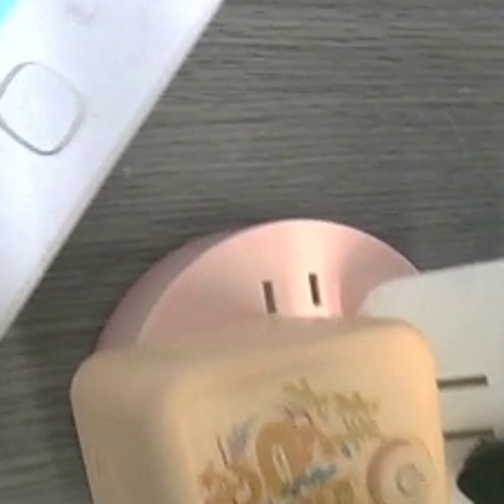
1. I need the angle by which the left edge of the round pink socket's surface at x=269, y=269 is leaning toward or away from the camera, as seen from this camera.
26° toward
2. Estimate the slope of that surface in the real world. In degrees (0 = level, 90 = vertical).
2°
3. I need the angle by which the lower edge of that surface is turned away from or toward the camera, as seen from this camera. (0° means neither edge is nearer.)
6° toward
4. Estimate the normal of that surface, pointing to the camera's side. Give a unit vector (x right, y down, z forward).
[0.42, -0.12, -0.90]
